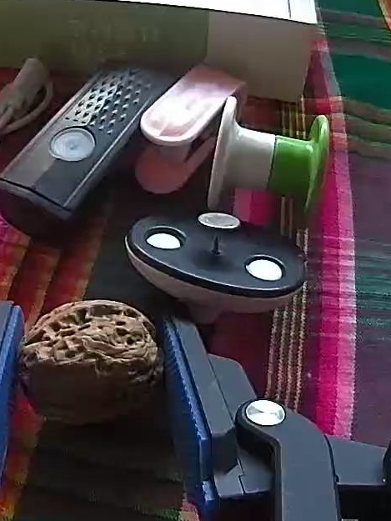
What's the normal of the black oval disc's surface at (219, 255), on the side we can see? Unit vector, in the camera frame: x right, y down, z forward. [0.11, -0.78, -0.62]
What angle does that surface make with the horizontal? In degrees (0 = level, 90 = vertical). 19 degrees.
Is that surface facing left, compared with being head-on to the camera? No.
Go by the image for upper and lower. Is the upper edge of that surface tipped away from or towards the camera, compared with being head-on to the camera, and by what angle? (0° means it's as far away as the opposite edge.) Away by 52 degrees.
